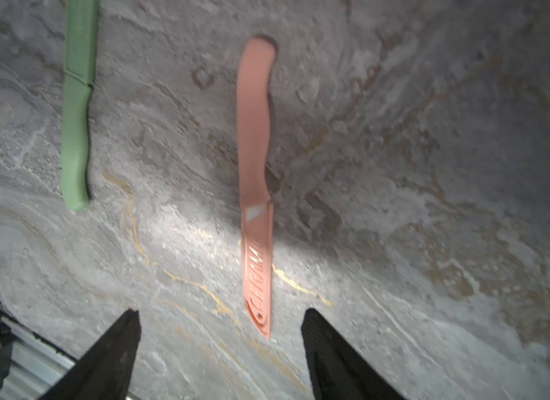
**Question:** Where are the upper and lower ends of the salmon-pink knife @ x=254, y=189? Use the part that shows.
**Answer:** x=251, y=38 and x=257, y=337

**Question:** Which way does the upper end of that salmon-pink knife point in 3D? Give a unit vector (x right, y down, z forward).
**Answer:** (0.00, -0.99, -0.16)

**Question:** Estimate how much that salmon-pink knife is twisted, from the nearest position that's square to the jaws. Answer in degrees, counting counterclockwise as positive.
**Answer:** 3

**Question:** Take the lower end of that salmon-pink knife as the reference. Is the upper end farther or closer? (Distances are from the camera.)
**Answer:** closer

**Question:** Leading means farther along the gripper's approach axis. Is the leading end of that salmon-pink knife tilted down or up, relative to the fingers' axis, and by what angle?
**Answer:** up by 72°

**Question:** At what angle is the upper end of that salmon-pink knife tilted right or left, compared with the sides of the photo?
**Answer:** left by 1°

